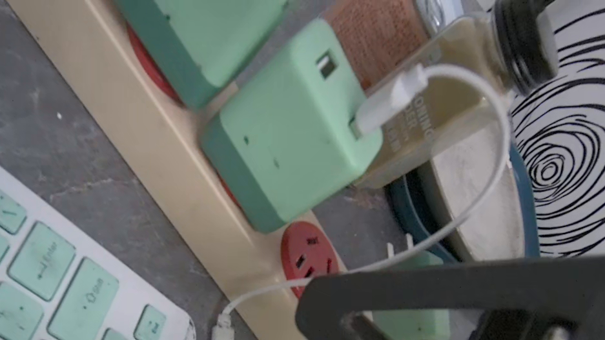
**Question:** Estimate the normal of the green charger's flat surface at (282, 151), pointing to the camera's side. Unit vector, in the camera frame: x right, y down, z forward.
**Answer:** (-0.35, 0.34, -0.87)

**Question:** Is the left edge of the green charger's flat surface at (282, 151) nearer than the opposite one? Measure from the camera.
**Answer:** Nope.

